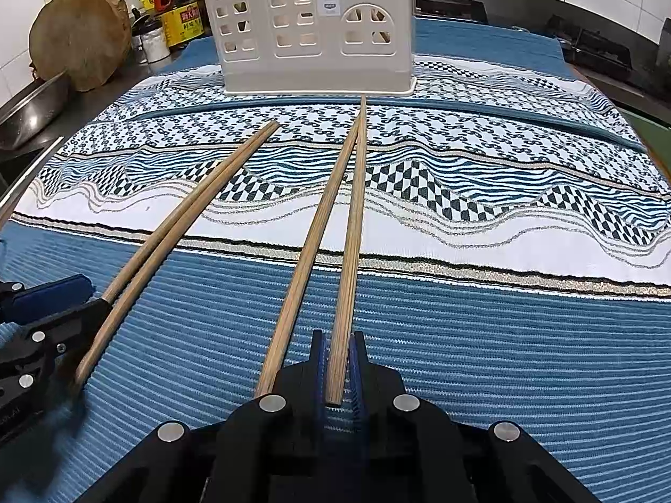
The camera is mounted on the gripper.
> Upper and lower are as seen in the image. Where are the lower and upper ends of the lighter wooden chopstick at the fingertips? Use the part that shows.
(333,405) and (366,96)
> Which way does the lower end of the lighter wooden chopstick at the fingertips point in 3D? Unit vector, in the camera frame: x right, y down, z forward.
[-0.11, 0.76, -0.63]
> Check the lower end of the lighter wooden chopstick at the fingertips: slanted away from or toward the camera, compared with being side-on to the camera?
toward
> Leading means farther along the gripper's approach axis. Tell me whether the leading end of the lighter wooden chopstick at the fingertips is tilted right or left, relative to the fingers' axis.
right
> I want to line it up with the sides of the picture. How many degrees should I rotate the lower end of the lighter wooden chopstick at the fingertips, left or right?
turn it 6 degrees right
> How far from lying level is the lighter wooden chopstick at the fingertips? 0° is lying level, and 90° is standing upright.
2 degrees
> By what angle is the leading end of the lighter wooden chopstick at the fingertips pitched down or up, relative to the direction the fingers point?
37 degrees up
